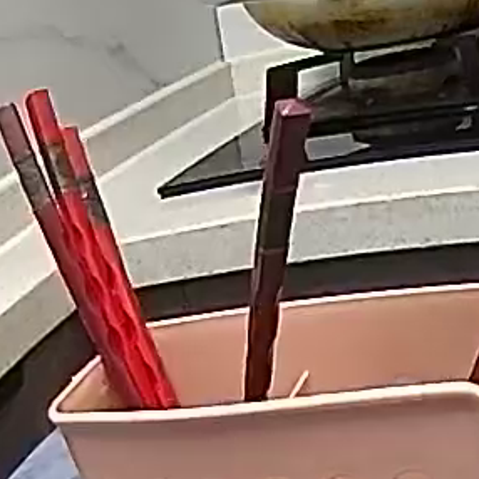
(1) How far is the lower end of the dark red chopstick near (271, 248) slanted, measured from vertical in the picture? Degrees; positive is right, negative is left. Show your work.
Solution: Ends: lower (256, 399); upper (293, 97)
Result: -7
